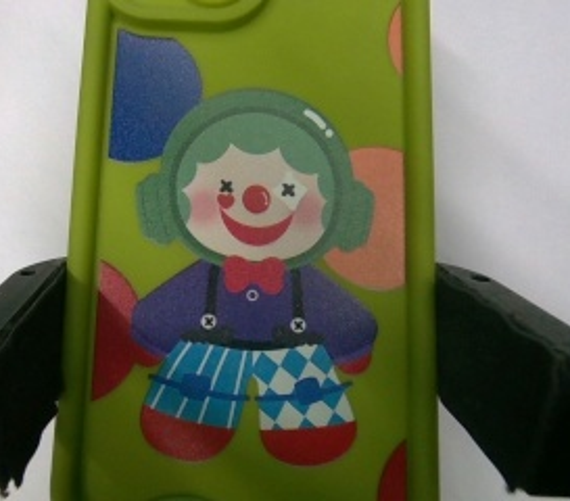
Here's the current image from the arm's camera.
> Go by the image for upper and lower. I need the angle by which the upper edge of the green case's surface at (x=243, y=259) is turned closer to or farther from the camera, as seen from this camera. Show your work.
Normal (right, down, forward): [0.17, -0.13, -0.98]
Result: Farther by 6 degrees
